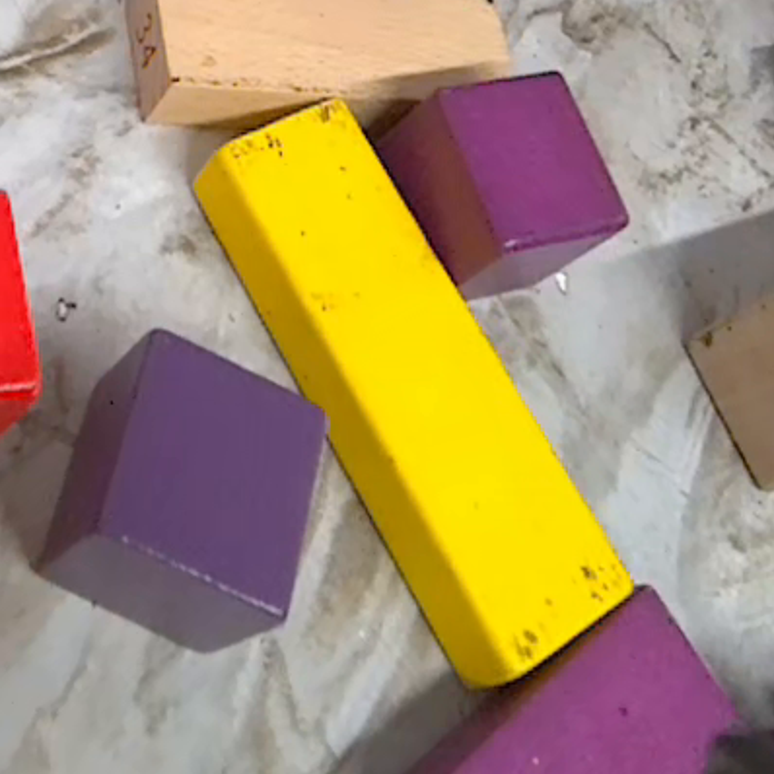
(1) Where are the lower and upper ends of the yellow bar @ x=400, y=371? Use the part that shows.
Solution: x=559, y=655 and x=261, y=121
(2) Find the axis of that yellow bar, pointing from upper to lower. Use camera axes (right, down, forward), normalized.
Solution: (0.49, 0.87, 0.06)
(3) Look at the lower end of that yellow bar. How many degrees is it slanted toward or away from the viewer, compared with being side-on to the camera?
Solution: away by 3 degrees
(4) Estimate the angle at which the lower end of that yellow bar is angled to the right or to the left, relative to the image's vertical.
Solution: right by 29 degrees
